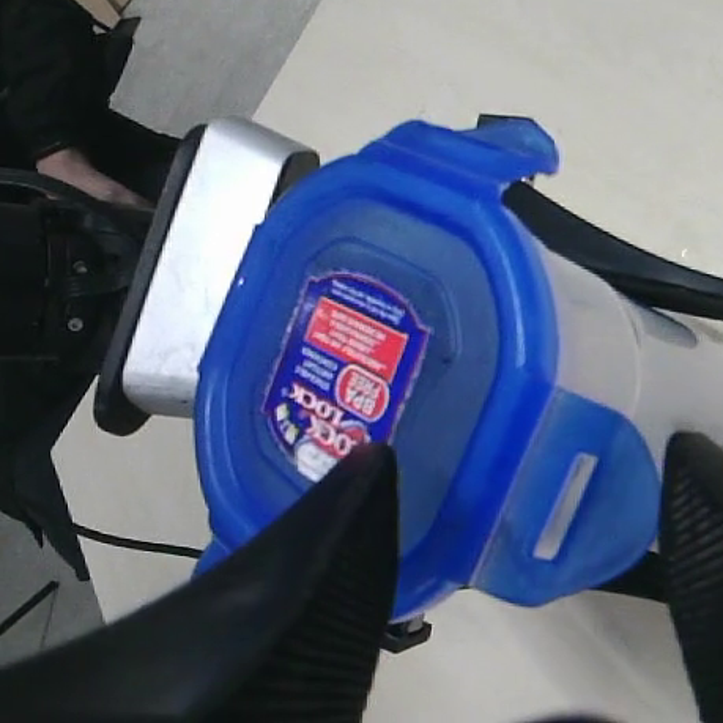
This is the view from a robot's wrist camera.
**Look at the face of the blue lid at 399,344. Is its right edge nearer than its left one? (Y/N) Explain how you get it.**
Normal (right, down, forward): x=-0.71, y=-0.18, z=-0.69
Result: Y

